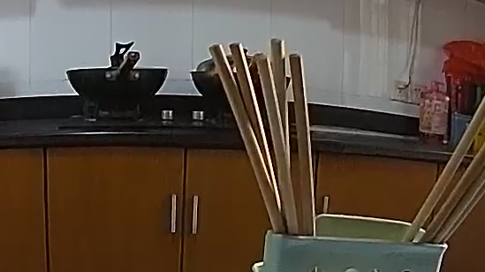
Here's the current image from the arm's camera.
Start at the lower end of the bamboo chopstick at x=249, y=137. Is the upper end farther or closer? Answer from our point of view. closer
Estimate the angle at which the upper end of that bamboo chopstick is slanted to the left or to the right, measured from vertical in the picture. left by 20°
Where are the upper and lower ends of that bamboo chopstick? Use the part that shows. x=213, y=44 and x=281, y=232
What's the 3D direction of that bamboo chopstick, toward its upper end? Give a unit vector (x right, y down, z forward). (-0.32, -0.92, -0.23)
